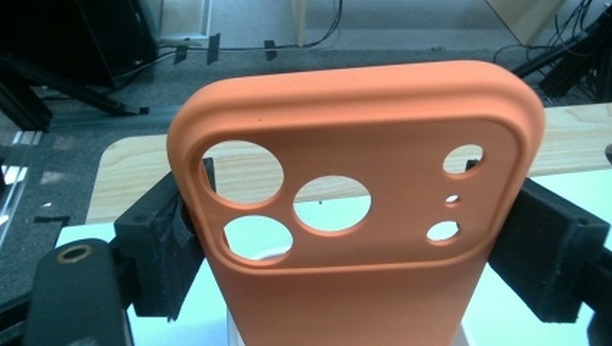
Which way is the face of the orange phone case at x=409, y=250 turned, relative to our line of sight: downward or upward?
down

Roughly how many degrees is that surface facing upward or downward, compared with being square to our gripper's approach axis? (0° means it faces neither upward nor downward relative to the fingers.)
down by 15°

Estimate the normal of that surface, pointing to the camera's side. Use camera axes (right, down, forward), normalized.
x=0.01, y=0.53, z=-0.85

